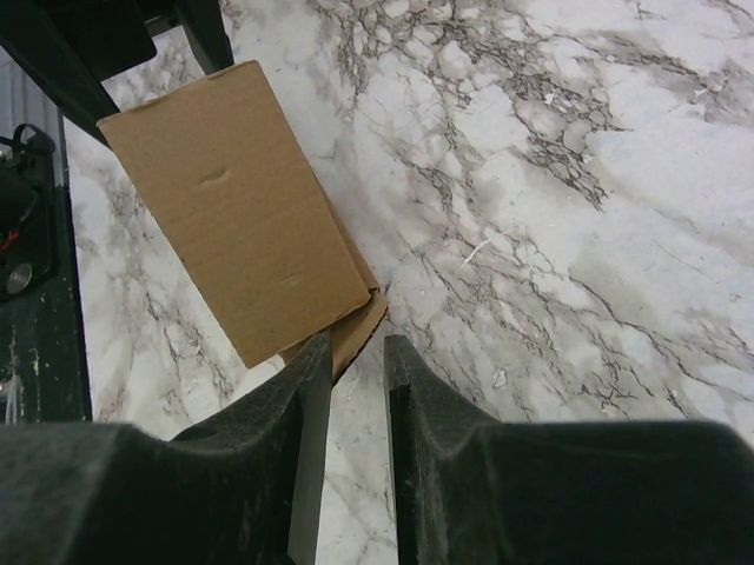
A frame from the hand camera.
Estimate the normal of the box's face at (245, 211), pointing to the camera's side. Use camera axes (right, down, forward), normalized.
x=0.31, y=0.17, z=-0.94
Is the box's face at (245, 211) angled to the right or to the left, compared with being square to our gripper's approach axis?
Right.
